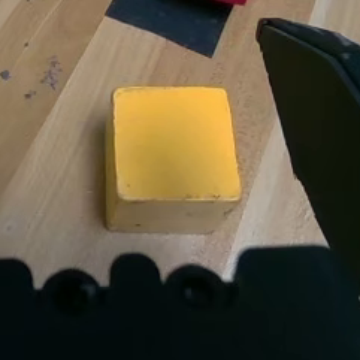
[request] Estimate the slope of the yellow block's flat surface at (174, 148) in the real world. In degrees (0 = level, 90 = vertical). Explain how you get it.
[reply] Normal (right, down, forward): (0.20, -0.32, -0.93)
Up: (0.20, -0.31, -0.93)
Result: 0°
